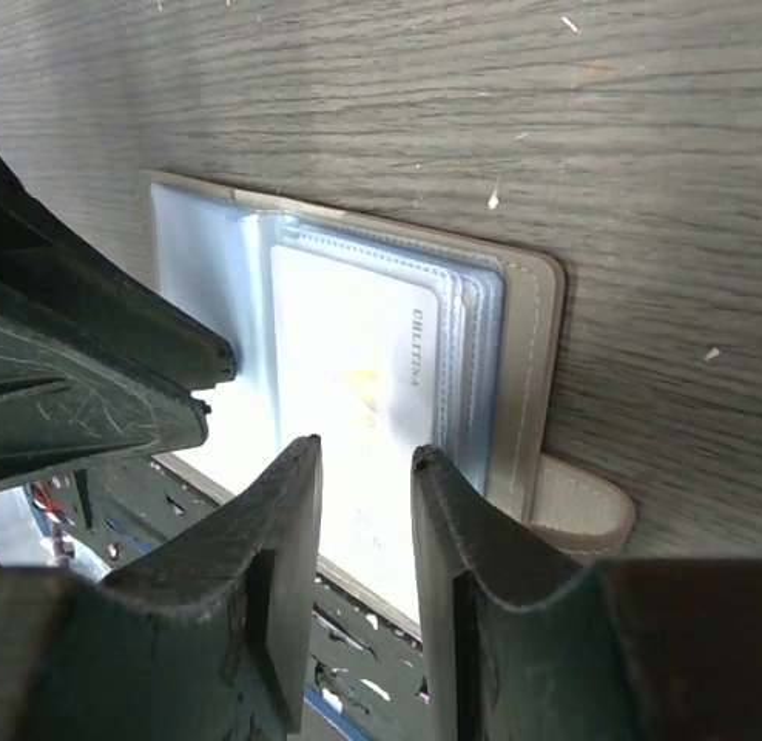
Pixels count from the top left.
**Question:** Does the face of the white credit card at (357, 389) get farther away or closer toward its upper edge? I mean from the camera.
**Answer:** closer

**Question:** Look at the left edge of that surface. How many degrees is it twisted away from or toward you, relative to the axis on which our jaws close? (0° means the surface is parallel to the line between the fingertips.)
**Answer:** away by 42°

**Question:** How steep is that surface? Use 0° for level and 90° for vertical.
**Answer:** 4°

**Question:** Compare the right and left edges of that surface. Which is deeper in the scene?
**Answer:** left

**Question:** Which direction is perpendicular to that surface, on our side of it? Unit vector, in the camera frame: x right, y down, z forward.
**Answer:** (-0.66, 0.36, -0.66)

